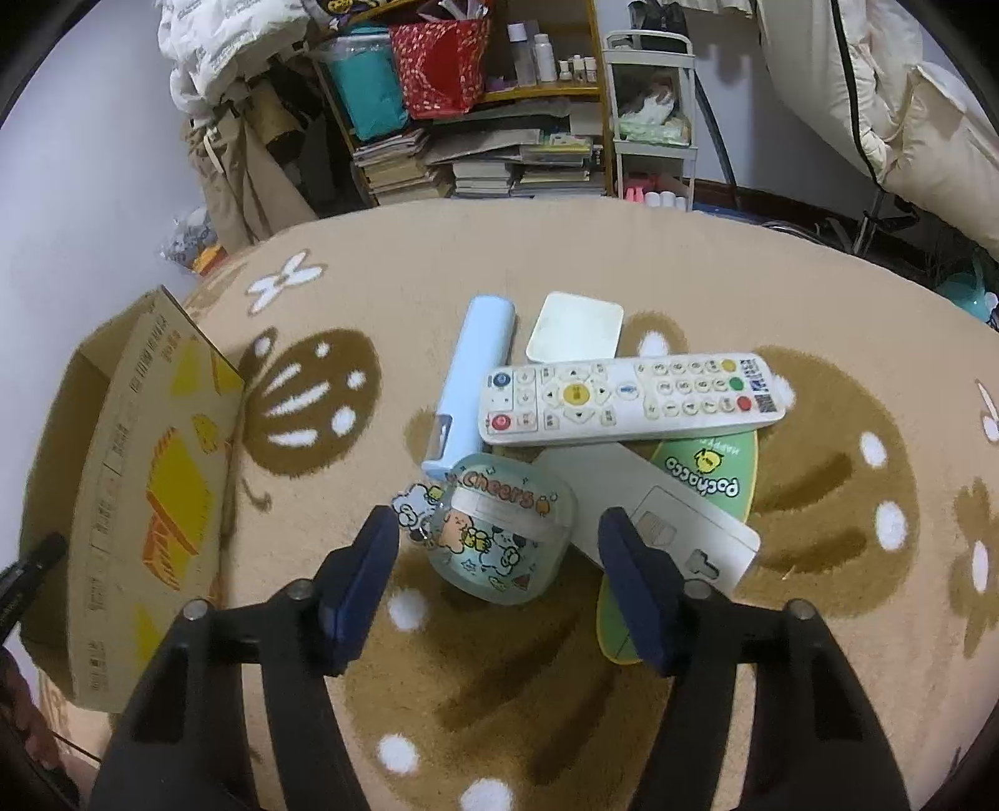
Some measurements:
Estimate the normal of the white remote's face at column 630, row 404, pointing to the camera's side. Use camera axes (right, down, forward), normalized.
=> [-0.15, -0.54, -0.83]
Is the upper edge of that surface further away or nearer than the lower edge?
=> further away
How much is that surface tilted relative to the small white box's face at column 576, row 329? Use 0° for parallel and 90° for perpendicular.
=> 5 degrees
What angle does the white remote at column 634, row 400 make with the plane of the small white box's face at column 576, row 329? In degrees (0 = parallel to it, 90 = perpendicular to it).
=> 1 degree
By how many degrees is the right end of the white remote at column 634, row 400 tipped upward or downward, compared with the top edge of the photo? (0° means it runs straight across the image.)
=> up by 5 degrees
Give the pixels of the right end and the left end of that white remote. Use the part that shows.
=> column 788, row 387 and column 477, row 413
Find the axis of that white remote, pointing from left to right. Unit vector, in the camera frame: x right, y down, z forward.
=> [0.99, -0.09, -0.12]
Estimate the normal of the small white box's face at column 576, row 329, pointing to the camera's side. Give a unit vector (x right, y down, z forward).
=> [-0.13, -0.47, -0.87]
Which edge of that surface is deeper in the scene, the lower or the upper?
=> upper
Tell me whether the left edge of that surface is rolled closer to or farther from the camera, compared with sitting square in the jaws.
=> farther
